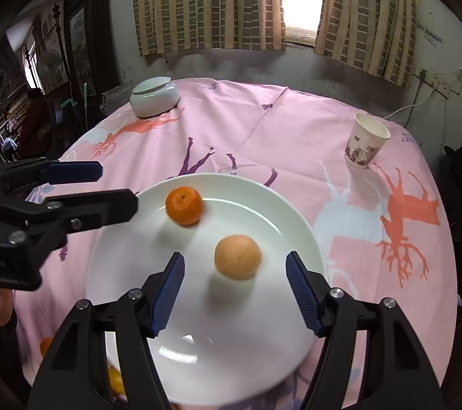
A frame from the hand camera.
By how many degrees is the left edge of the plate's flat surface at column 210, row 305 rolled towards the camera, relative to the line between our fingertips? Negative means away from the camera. -2
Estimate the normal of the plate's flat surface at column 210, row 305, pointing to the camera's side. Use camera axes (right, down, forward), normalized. [-0.06, -0.59, -0.80]
